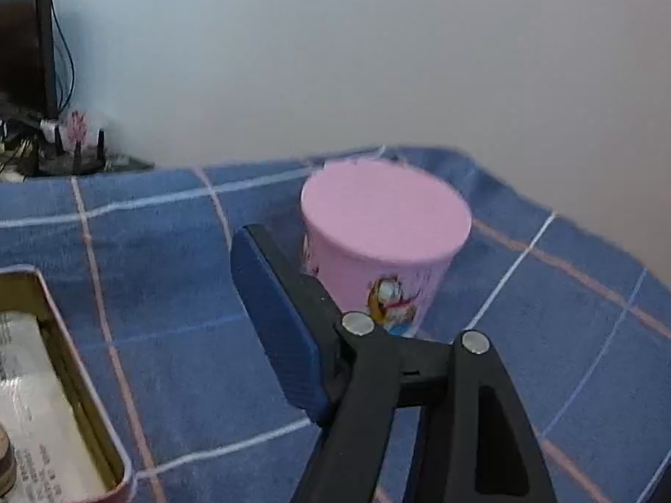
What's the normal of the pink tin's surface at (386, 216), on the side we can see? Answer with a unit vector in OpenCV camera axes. x=0.17, y=-0.78, z=-0.60
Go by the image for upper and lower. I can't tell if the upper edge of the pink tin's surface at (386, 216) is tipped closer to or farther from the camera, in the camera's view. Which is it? Farther
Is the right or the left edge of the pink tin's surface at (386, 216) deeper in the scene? Right
